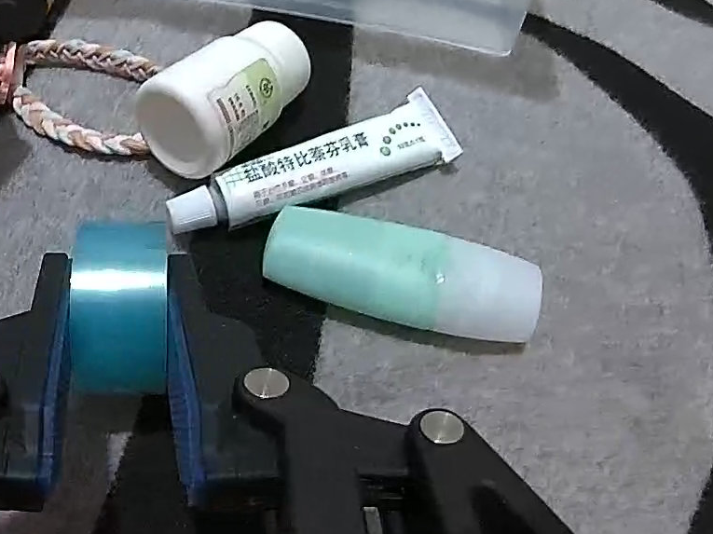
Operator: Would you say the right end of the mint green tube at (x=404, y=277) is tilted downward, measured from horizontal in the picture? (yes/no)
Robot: Yes
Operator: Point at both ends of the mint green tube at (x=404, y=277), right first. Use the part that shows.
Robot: (x=539, y=310) and (x=267, y=240)
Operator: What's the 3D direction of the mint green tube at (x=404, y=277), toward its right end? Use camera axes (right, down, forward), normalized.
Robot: [0.96, 0.27, 0.03]
